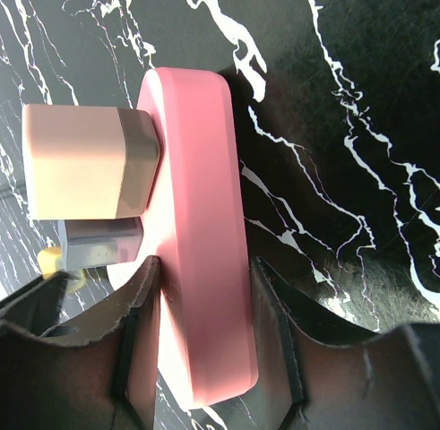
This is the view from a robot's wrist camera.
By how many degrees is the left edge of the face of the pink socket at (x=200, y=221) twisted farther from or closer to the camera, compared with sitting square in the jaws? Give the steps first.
Normal (right, down, forward): (0.28, -0.02, -0.96)
Line between the fingertips: (1.00, -0.01, 0.02)
Result: 15 degrees closer
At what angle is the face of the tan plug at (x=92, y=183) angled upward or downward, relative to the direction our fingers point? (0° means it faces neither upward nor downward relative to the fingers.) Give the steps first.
Normal (right, down, forward): (0.33, 0.74, -0.59)
Fingers: (-0.02, -0.76, 0.65)
Result: 2 degrees down
